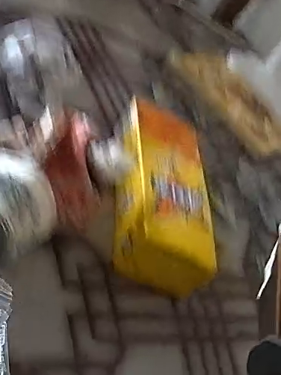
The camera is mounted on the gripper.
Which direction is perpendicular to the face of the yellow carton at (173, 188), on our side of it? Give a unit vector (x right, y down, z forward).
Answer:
x=0.52, y=-0.64, z=-0.57
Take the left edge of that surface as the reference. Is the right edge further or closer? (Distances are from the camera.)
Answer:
further
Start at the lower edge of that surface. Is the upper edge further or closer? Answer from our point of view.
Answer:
further
